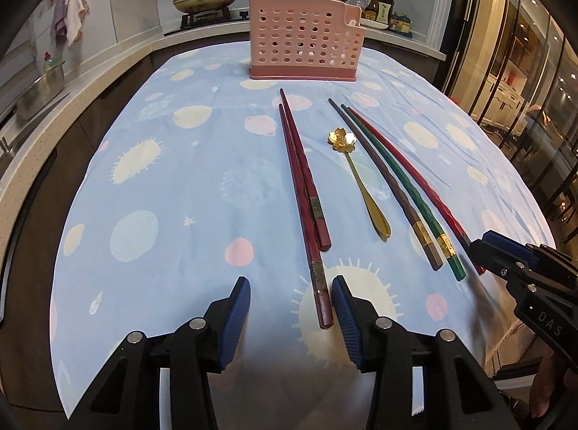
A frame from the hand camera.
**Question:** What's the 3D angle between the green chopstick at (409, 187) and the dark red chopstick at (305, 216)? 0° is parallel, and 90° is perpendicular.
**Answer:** 8 degrees

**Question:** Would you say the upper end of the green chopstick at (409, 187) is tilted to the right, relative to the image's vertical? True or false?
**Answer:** false

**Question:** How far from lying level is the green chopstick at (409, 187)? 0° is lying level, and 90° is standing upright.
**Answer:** 1 degree

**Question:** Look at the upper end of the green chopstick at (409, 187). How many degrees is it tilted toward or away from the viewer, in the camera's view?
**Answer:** away from the viewer by 32 degrees

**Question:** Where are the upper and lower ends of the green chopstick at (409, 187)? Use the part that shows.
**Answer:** (341, 104) and (462, 279)

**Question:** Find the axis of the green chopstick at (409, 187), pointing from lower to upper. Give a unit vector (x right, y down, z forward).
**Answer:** x=-0.27, y=-0.79, z=0.55

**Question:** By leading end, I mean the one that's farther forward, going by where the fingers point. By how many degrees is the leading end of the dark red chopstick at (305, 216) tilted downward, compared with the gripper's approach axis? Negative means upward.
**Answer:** -42

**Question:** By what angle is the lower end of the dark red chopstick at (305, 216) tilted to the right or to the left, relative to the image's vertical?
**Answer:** to the right by 12 degrees

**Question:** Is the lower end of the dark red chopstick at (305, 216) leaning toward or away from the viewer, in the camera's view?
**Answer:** toward the viewer

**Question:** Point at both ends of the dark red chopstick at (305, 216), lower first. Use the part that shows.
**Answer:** (327, 328) and (280, 104)

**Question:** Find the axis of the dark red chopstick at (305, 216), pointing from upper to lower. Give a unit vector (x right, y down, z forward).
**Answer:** x=0.13, y=0.81, z=-0.57

